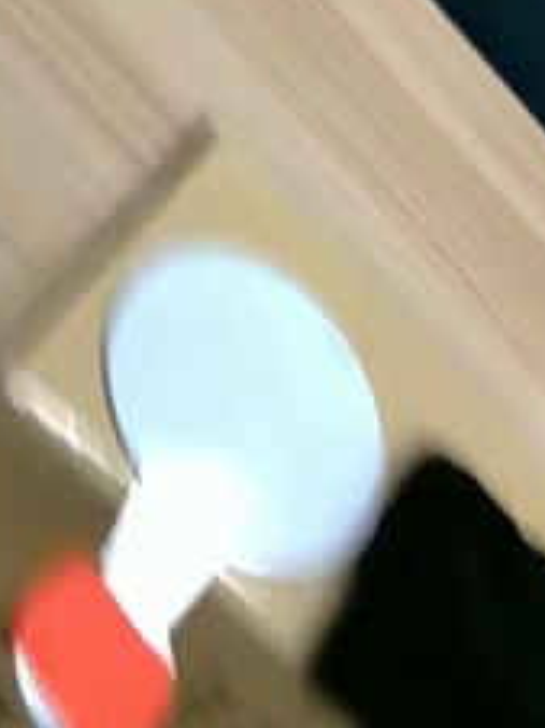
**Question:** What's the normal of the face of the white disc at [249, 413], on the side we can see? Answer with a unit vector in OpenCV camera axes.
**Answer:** x=0.61, y=-0.40, z=-0.68

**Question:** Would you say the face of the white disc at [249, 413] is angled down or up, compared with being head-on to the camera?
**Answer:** Up

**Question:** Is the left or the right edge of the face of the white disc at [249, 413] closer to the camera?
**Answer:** The left edge

